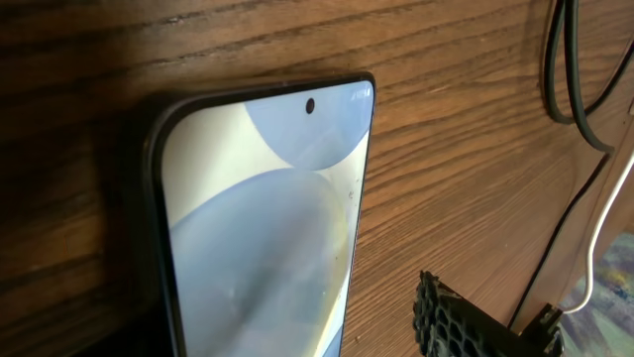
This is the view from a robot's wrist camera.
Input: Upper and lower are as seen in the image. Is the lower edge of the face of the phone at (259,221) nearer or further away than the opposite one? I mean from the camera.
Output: Further away.
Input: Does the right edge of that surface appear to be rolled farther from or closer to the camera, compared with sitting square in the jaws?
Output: Farther from the camera.
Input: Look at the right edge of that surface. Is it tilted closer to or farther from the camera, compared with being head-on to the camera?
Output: Farther from the camera.
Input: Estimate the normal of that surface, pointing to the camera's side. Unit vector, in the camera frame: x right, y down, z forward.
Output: x=0.69, y=0.31, z=-0.65
